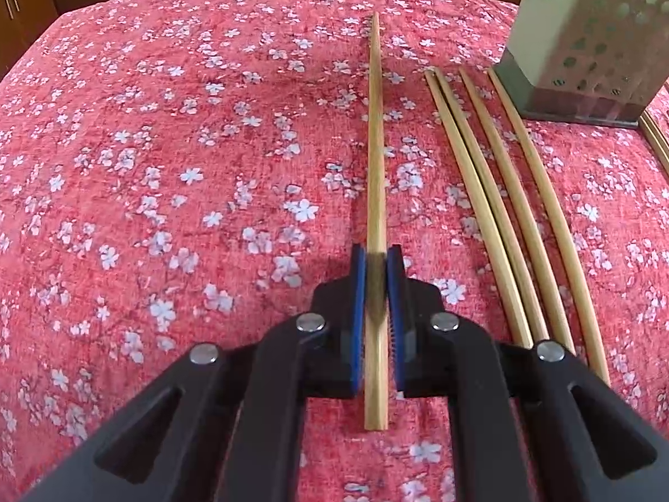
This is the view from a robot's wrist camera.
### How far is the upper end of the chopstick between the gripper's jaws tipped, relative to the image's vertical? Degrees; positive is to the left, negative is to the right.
0

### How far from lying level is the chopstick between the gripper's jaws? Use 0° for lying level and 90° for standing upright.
1 degree

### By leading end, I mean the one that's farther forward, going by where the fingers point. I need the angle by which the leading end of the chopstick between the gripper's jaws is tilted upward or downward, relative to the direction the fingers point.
up by 36 degrees

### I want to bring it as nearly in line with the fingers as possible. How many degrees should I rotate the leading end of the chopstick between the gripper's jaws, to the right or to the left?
0 degrees

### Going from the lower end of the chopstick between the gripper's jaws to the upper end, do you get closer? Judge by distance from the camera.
no

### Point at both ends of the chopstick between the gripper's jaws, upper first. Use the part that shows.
(375, 13) and (376, 430)

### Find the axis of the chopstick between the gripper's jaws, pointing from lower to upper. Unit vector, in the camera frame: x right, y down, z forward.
[0.06, -0.90, 0.43]

